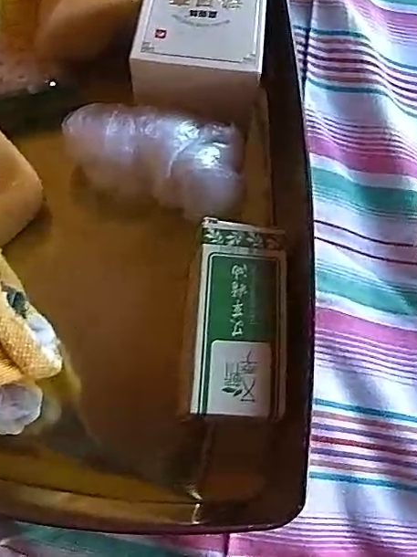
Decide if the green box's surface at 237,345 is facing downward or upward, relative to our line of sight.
up

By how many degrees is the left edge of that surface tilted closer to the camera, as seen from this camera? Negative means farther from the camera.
5

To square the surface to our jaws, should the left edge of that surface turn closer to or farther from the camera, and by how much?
0 deg

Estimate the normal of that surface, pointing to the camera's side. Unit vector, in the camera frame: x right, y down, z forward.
(0.04, -0.29, -0.96)

